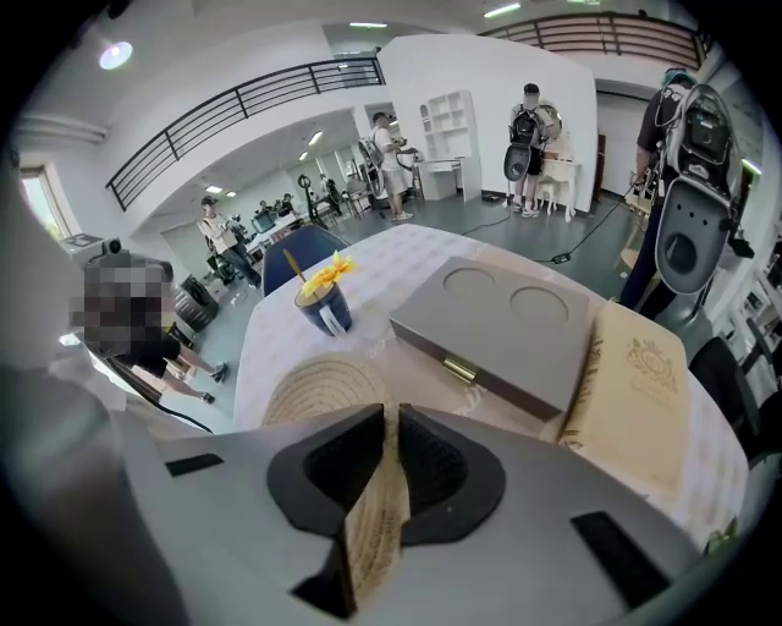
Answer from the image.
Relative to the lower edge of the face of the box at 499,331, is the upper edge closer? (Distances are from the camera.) No.
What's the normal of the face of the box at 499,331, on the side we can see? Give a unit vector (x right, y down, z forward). [-0.27, -0.69, -0.67]
